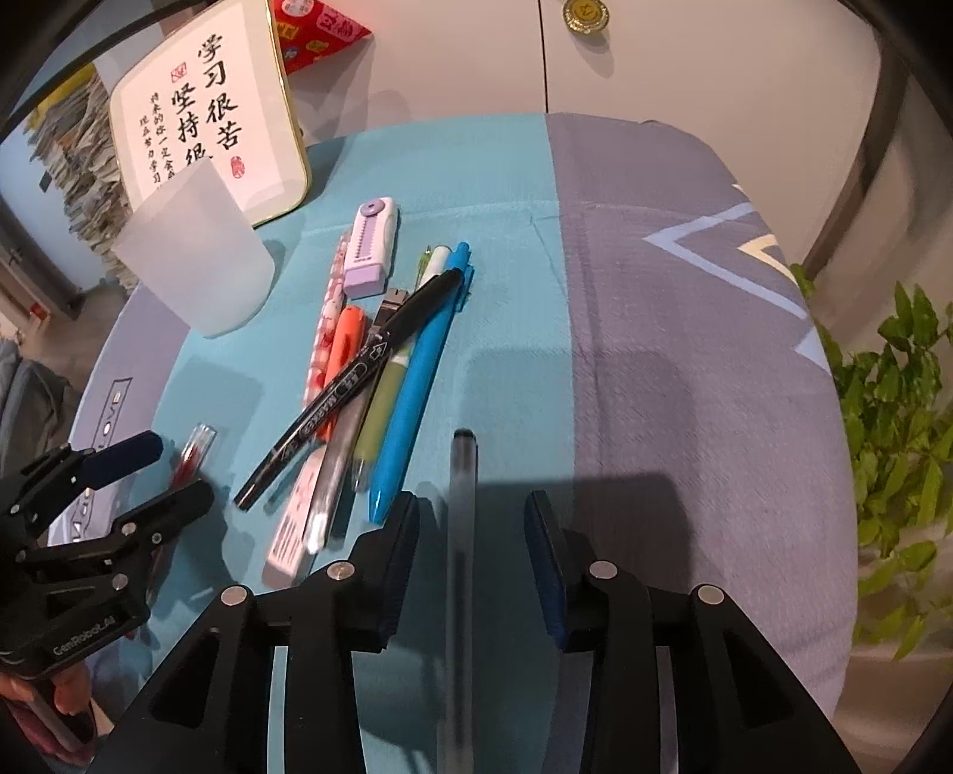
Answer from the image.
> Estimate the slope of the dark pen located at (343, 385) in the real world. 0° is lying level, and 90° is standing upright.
1 degree
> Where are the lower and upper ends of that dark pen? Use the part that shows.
(238, 508) and (460, 271)
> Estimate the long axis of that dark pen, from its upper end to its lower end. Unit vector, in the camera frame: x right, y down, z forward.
x=-0.63, y=0.71, z=-0.30
